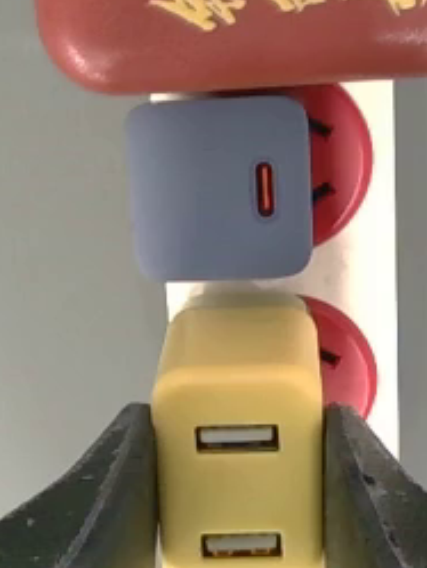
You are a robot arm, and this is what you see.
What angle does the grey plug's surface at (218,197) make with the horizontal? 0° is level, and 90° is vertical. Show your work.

Normal (right, down, forward): x=-0.09, y=0.29, z=-0.95
Up: x=-0.13, y=0.43, z=-0.90
Result: 8 degrees.

